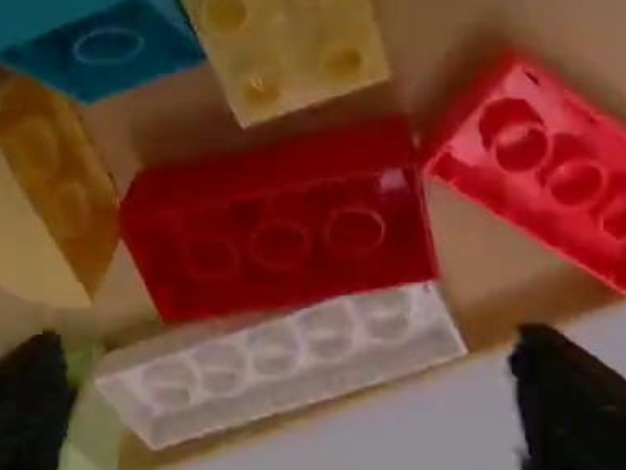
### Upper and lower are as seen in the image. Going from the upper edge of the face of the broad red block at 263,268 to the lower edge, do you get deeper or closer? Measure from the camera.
deeper

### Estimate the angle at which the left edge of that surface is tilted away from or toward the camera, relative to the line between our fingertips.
0 deg

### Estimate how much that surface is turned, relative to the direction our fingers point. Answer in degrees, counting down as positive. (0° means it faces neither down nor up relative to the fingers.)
3

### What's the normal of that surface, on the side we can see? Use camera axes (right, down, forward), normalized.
(0.03, 0.62, -0.78)

